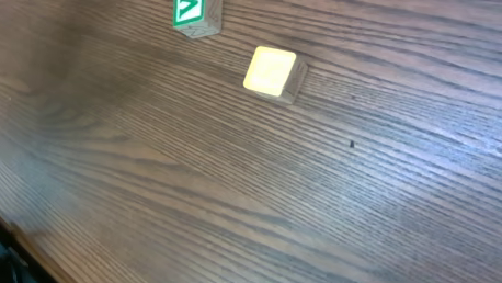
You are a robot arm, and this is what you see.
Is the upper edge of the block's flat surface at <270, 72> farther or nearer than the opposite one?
farther
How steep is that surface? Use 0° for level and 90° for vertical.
1 degree
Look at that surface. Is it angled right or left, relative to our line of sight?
left
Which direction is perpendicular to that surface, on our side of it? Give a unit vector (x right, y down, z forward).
x=-0.38, y=-0.10, z=-0.92
